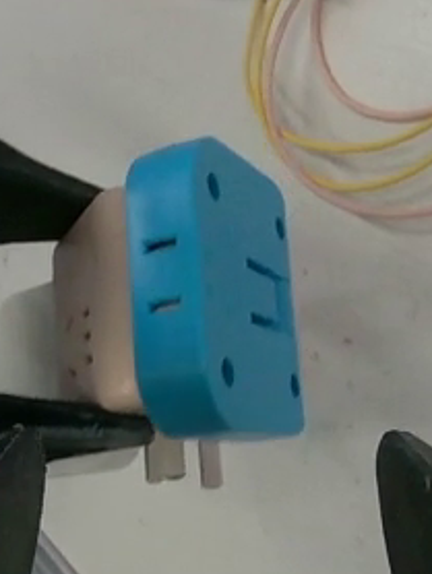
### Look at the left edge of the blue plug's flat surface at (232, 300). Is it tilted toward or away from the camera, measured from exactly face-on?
Toward

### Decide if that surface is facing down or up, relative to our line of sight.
Up

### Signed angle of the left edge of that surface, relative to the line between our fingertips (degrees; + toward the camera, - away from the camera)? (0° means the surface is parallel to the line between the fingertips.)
57

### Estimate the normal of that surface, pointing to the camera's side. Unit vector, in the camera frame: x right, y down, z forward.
[0.84, -0.17, -0.52]

